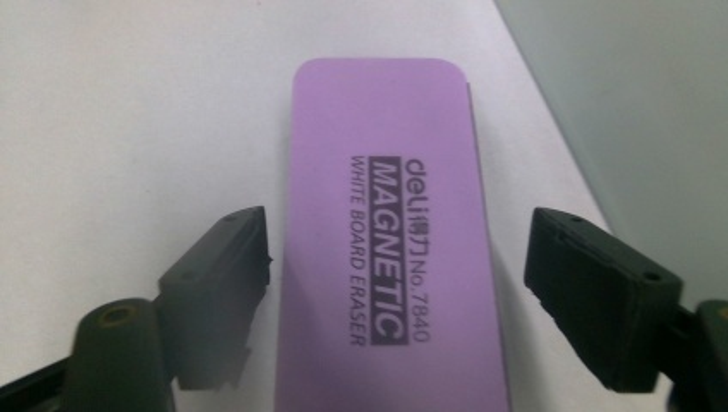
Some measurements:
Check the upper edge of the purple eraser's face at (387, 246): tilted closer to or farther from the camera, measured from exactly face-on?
farther

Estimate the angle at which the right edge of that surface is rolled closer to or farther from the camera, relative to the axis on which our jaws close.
closer by 2 degrees

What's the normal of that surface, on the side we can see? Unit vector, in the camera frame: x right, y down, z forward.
[-0.03, -0.34, -0.94]

